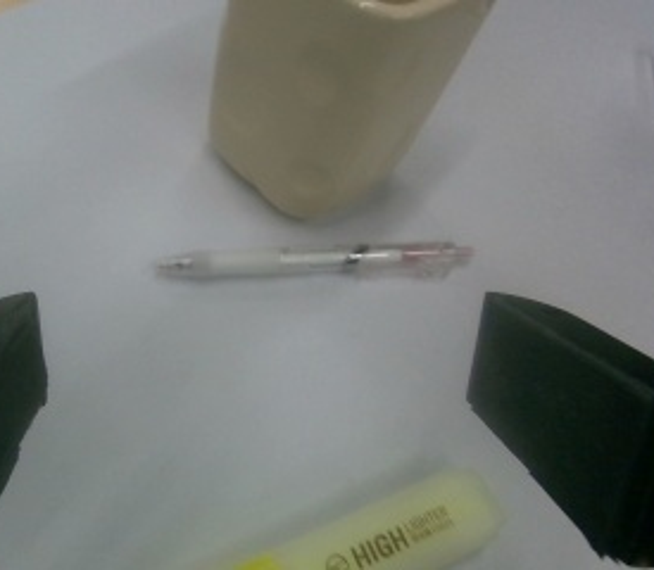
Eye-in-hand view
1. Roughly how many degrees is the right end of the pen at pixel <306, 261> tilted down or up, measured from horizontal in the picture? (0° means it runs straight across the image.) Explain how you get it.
Ends: right <472, 256>; left <157, 266>
Result: Up by 2 degrees
